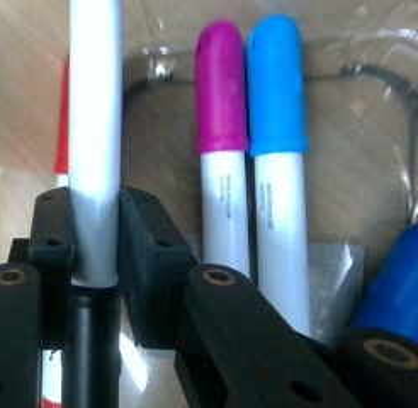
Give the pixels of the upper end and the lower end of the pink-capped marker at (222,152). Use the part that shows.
(218,21) and (226,275)
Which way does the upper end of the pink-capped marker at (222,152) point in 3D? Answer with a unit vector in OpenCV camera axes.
(-0.03, -1.00, 0.04)
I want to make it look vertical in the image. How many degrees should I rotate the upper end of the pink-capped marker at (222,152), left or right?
Turn it 2 degrees right.
